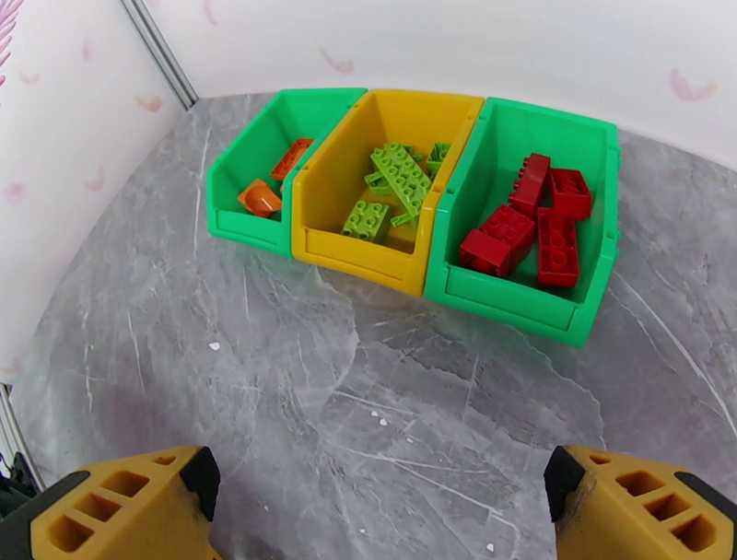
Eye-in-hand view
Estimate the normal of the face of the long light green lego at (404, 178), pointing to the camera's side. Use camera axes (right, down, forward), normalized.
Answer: [-0.27, -0.51, -0.82]
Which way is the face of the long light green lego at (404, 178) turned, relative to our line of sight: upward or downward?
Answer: up
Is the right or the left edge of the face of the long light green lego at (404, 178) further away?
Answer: left
